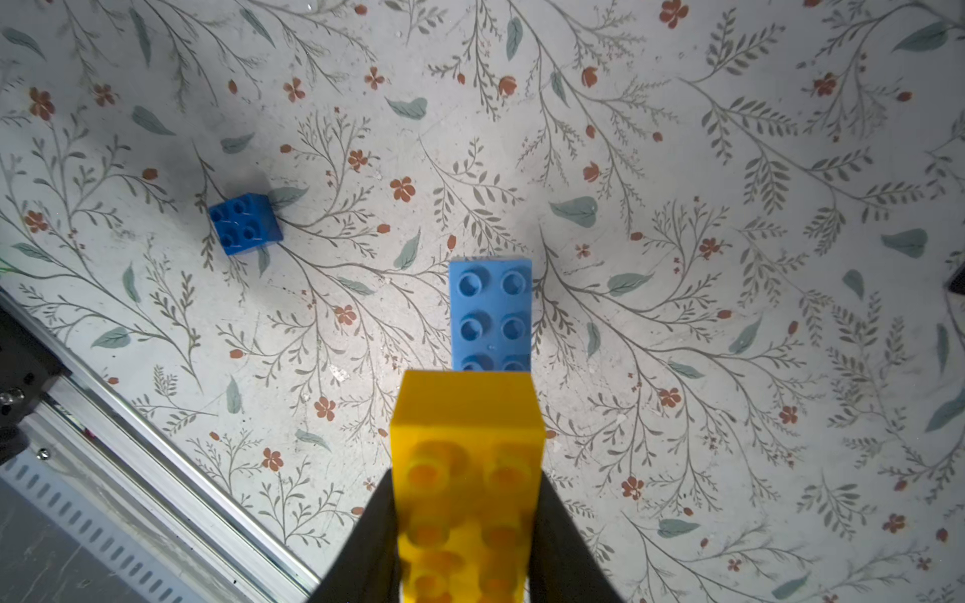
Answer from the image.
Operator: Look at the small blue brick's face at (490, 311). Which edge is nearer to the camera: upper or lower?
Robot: upper
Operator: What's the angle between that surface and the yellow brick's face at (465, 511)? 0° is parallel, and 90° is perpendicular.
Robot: 0°
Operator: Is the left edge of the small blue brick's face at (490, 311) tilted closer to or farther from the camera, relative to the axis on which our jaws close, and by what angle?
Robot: closer by 2°
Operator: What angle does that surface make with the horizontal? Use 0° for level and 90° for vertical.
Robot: 3°
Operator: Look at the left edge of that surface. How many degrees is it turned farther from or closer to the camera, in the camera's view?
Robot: closer by 6°
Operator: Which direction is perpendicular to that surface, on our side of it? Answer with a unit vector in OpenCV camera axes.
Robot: (0.07, 0.20, -0.98)
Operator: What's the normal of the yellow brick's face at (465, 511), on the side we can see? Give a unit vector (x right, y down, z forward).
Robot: (0.07, 0.20, -0.98)
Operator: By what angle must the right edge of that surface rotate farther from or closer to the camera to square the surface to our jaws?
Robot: turn it closer to the camera by 2°
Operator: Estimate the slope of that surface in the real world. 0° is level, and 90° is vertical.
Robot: 3°
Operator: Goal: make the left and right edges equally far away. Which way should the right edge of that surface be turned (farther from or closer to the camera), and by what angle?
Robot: turn it closer to the camera by 2°
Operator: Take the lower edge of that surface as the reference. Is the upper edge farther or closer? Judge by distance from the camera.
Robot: closer
